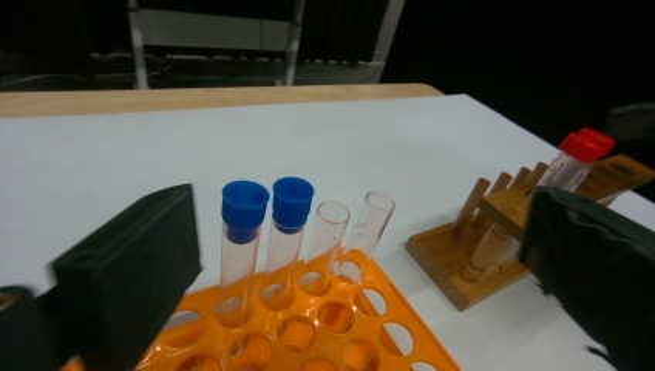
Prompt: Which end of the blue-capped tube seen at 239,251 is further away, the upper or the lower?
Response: lower

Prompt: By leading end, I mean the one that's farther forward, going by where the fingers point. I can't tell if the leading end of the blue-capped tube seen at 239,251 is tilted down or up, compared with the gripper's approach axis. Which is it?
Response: down

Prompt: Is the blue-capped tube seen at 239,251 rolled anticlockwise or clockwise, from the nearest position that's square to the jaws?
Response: clockwise

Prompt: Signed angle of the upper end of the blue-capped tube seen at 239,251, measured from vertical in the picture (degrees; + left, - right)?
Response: -7

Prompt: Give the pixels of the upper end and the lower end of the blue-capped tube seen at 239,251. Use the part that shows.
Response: 247,181 and 230,326

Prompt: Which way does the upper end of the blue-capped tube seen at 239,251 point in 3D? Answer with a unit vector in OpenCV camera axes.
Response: (0.23, -0.78, -0.58)

